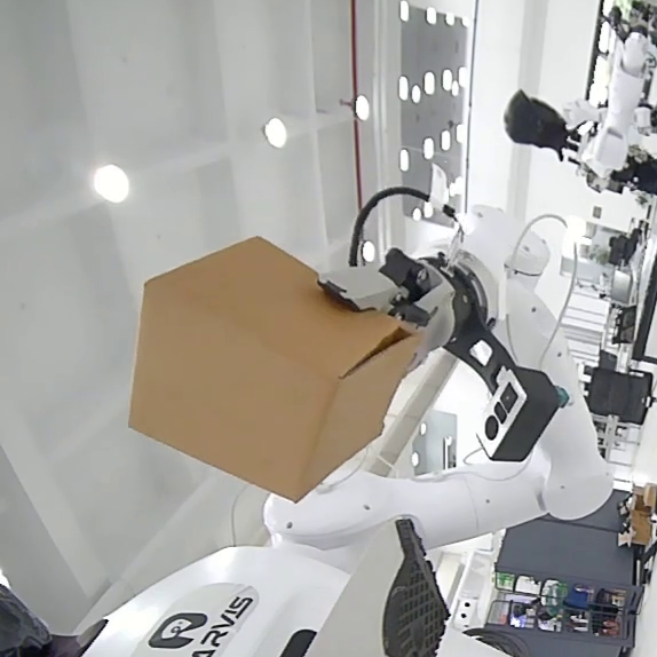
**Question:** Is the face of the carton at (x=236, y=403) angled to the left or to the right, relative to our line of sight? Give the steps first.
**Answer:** Normal (right, down, forward): x=-0.46, y=0.36, z=-0.81
Result: left

